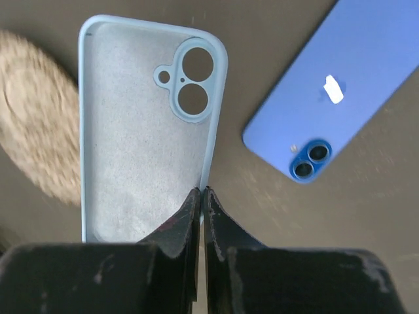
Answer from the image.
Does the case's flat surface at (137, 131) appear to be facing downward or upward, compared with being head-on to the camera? Down
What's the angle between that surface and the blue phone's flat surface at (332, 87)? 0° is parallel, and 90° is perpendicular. 9°
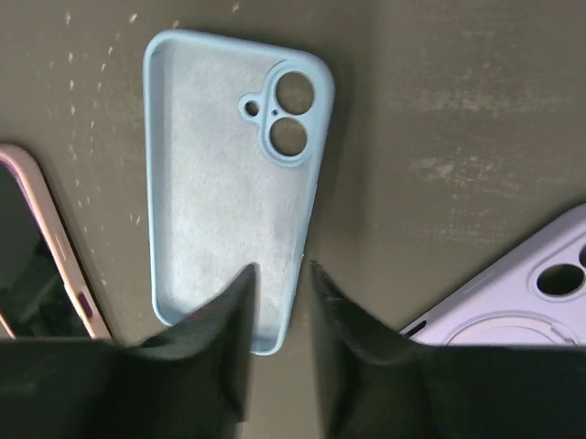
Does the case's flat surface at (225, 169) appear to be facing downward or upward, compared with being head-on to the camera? Down
